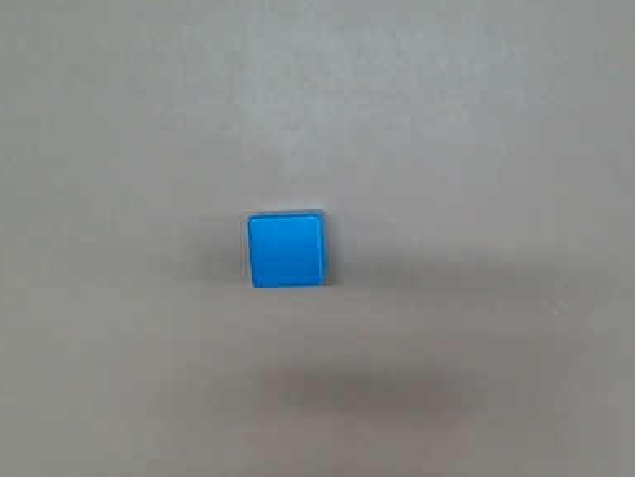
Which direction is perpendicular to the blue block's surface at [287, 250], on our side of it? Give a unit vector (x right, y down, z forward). [-0.07, 0.11, -0.99]
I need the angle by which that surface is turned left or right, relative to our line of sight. left by 7°
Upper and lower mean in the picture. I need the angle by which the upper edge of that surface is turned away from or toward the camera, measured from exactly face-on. toward the camera by 7°
